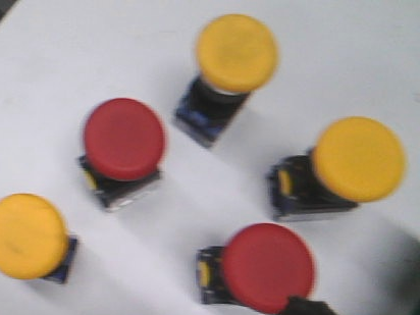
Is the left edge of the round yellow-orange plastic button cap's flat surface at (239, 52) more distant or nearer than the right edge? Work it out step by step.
Normal (right, down, forward): (0.19, -0.30, -0.93)
Result: Nearer
